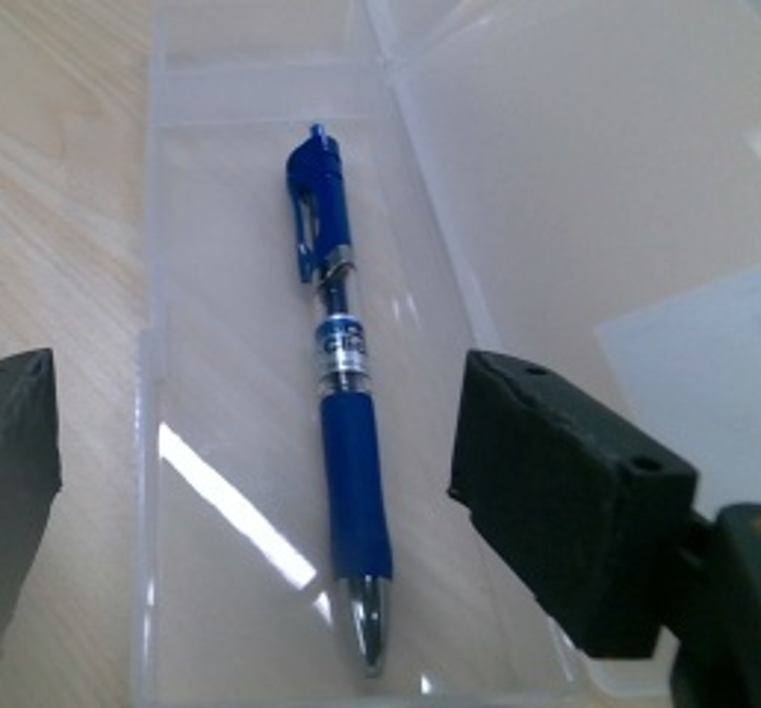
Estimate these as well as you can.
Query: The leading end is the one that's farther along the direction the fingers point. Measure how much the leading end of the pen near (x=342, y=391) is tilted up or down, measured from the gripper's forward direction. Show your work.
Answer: Ends: upper (x=309, y=126); lower (x=376, y=674)
Axis, lower to upper (right, down, forward): [-0.13, -0.83, 0.54]
Fingers: [-0.26, -0.31, 0.92]
Result: 38 degrees up
